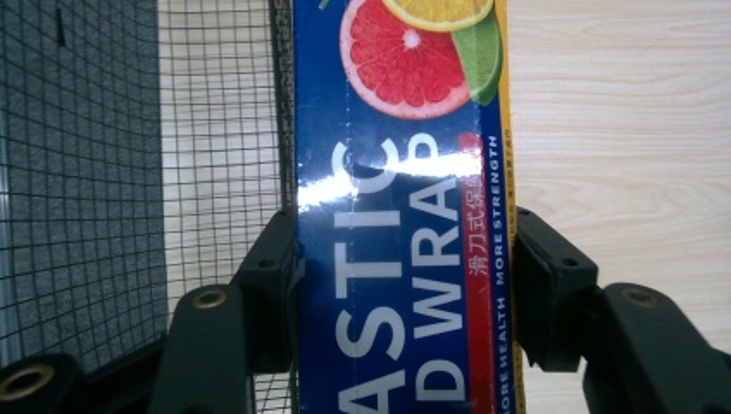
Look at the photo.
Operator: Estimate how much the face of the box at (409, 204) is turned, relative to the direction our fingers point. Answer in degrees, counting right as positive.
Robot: -1
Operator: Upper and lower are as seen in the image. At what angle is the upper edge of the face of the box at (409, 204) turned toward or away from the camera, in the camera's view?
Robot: 6° away.
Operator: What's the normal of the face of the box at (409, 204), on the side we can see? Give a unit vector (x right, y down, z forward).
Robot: [-0.02, -0.10, -1.00]
